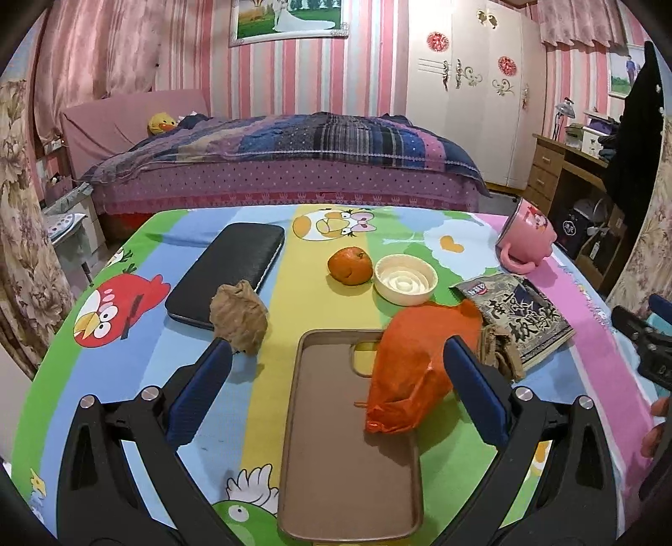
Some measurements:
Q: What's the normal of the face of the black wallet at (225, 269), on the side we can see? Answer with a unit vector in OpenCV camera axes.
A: (0.07, -0.76, -0.65)
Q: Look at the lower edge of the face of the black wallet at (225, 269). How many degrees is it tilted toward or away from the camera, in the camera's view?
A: 51 degrees toward
